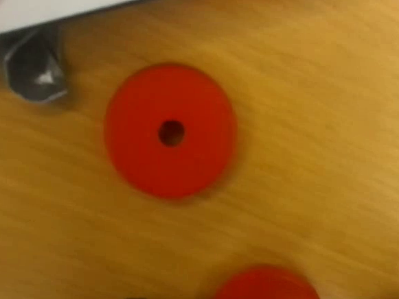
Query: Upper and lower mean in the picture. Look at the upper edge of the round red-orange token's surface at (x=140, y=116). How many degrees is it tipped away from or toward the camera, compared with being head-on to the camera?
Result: 5° toward the camera
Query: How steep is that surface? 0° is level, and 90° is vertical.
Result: 1°
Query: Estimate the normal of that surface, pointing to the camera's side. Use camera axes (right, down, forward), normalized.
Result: (0.05, 0.15, -0.99)
